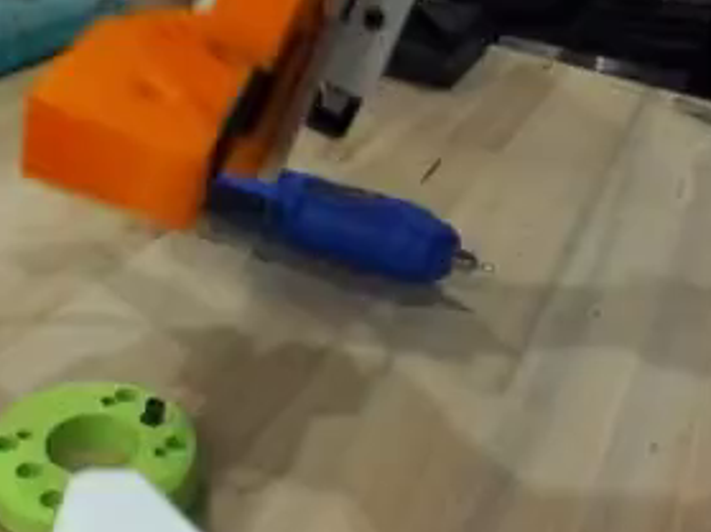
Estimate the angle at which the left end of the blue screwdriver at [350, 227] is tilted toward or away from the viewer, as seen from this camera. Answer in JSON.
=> {"direction": "away", "degrees": 15}
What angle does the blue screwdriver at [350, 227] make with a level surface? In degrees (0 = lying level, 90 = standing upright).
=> 2 deg.
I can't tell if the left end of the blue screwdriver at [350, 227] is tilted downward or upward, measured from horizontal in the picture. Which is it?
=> Up.
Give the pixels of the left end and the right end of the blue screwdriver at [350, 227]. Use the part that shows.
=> [209, 189] and [491, 265]
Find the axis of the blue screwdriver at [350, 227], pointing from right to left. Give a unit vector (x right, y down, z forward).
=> x=-0.93, y=-0.26, z=0.24
